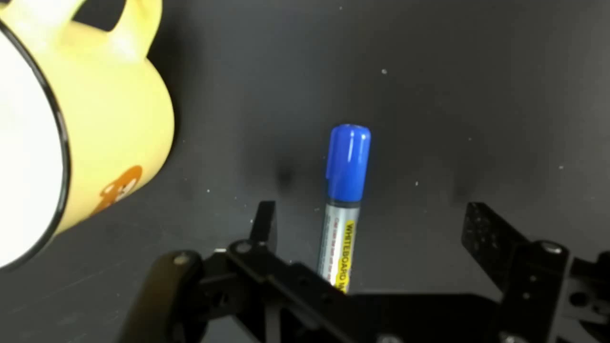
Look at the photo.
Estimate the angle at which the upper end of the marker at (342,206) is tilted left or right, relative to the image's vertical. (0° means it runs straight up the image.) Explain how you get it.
Ends: upper (352,124); lower (331,290)
Result: 7 degrees right
